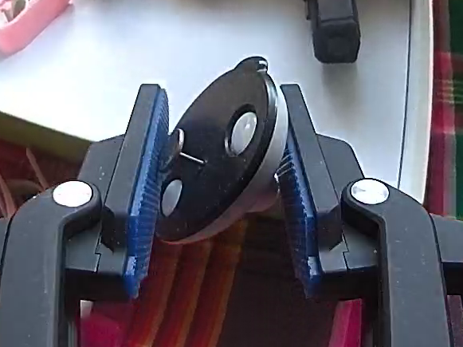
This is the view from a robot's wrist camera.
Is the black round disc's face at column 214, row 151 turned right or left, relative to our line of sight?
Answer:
left
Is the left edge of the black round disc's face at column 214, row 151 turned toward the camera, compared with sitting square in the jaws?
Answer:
no
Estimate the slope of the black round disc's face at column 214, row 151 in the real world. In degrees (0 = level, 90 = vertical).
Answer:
43 degrees
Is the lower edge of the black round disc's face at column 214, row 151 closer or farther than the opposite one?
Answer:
closer
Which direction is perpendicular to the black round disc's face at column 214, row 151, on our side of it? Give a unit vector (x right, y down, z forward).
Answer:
(-0.74, -0.27, -0.62)
